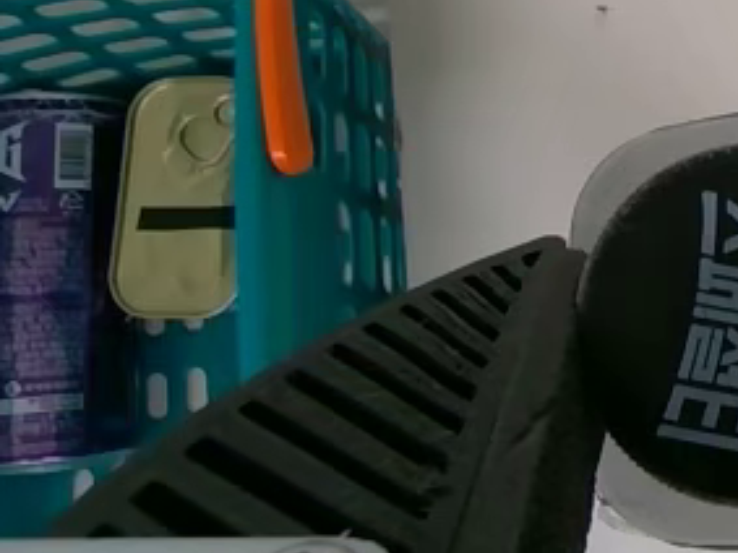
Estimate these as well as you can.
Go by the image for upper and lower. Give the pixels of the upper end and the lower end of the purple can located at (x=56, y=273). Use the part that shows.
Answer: (x=49, y=92) and (x=63, y=458)
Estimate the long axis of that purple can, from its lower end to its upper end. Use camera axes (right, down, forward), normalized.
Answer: (-0.07, -1.00, 0.01)
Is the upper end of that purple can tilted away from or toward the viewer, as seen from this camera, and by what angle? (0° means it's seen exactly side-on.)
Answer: 2 degrees away
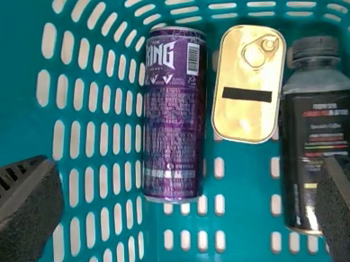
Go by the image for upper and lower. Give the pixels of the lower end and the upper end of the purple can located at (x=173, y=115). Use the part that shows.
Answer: (x=172, y=202) and (x=174, y=26)
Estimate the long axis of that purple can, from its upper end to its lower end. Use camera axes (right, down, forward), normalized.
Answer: (-0.01, 1.00, 0.07)
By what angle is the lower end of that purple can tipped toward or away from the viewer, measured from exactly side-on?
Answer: 2 degrees away
